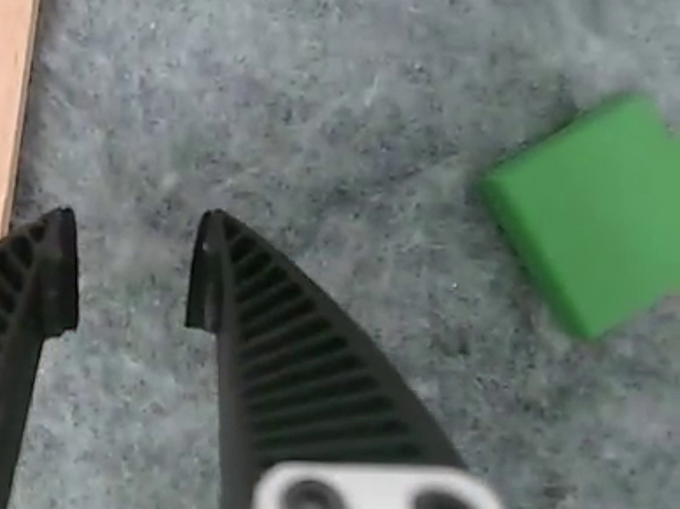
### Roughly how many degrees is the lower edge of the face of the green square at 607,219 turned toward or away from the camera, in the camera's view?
2° away from the camera

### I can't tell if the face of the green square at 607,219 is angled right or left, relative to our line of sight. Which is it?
right

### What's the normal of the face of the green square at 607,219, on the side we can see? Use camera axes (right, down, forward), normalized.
[0.28, 0.09, -0.95]

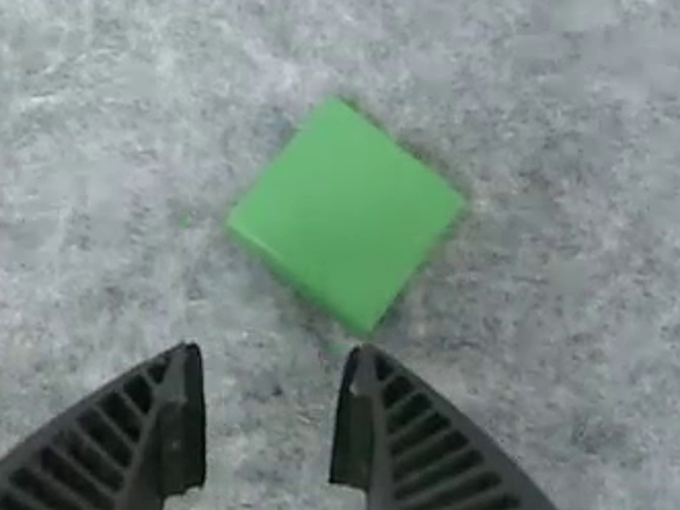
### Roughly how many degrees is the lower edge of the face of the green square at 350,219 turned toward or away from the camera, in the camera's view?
12° toward the camera

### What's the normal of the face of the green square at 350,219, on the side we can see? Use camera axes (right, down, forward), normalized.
[0.11, -0.17, -0.98]

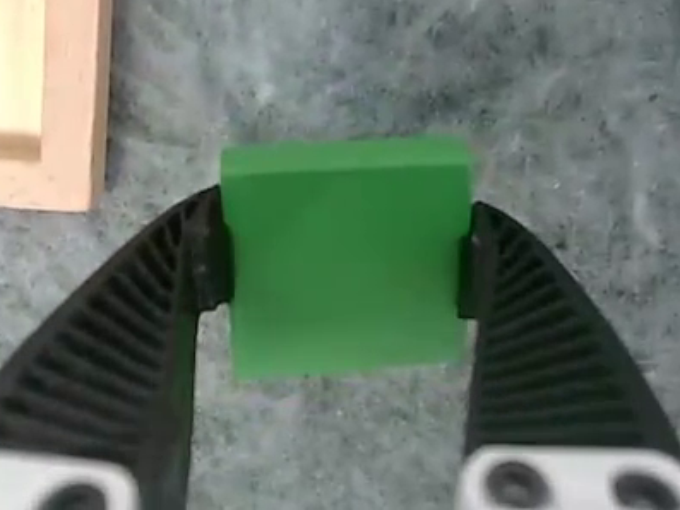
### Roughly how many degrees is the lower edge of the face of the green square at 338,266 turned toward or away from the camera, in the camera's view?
33° away from the camera

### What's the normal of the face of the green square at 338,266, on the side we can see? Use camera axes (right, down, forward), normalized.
[0.07, 0.53, -0.85]

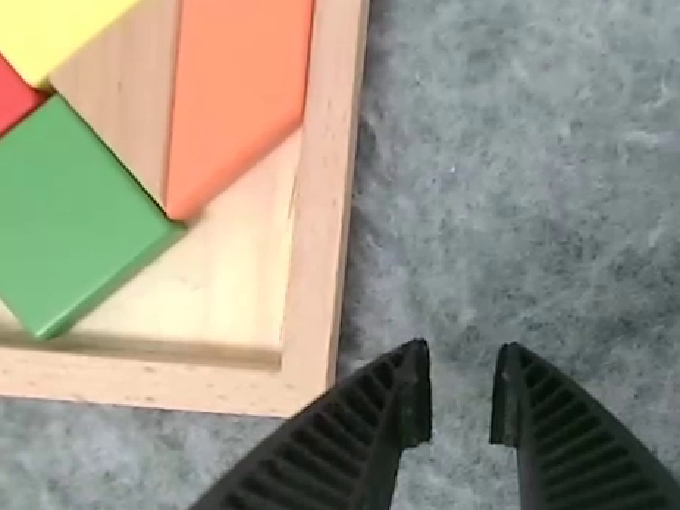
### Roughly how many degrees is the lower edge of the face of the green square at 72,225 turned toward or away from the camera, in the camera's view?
0°

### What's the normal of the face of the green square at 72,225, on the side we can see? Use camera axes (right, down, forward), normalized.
[-0.15, 0.04, -0.99]

